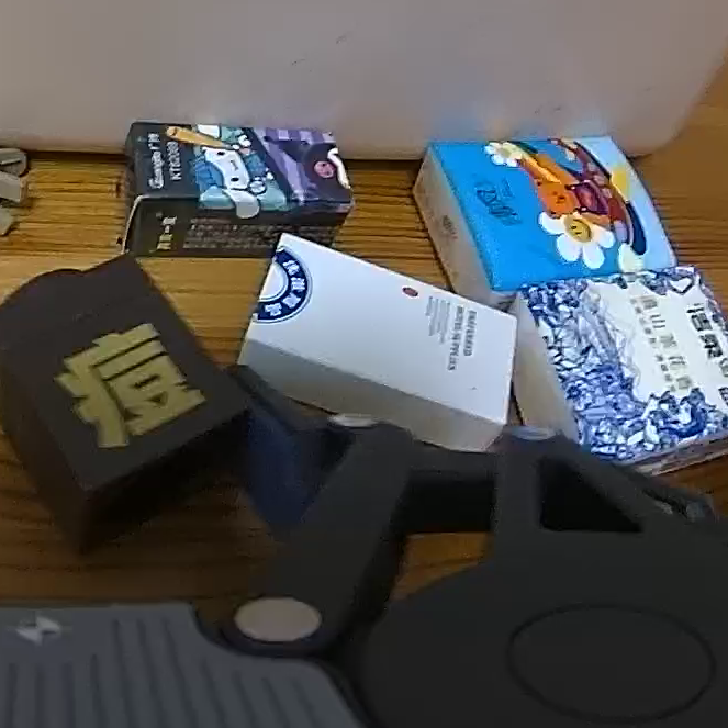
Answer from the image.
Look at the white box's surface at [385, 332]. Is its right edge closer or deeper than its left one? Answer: deeper
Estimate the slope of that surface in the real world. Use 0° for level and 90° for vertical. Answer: 1 degree
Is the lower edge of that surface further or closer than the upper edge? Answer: closer
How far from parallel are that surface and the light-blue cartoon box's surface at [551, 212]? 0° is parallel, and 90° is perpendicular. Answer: 2 degrees
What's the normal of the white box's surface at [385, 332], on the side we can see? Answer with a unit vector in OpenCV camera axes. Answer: x=0.30, y=-0.52, z=-0.80
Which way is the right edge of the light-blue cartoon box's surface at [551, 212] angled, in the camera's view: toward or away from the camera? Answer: away from the camera
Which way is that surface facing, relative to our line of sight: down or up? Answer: up
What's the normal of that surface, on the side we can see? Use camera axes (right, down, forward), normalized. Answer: x=0.30, y=-0.49, z=-0.82
